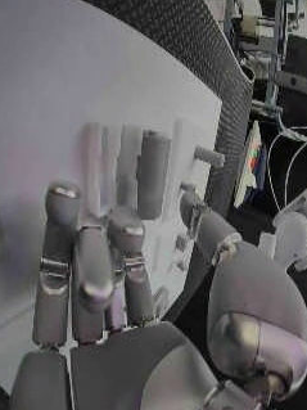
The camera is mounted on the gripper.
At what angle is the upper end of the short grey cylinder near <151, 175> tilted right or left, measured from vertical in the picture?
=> right by 8°
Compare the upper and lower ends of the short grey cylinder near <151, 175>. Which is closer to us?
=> the upper end
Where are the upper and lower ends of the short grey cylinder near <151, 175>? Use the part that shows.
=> <157, 132> and <146, 218>
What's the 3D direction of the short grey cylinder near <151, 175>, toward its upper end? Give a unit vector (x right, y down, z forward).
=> x=0.16, y=-0.91, z=-0.37
